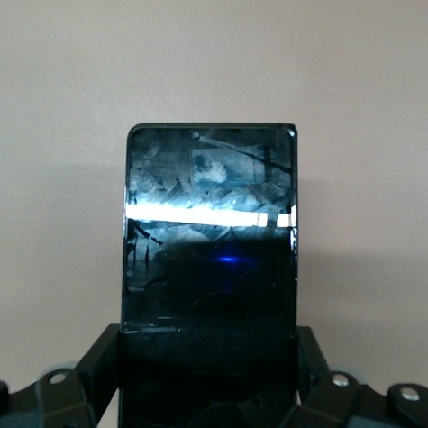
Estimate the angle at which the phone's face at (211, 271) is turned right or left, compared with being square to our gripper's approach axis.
Left by 1 degree.
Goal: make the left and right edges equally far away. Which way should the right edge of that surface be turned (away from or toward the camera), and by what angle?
Turn it away from the camera by 5 degrees.
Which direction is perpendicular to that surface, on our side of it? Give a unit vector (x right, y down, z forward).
[-0.08, -0.06, -1.00]
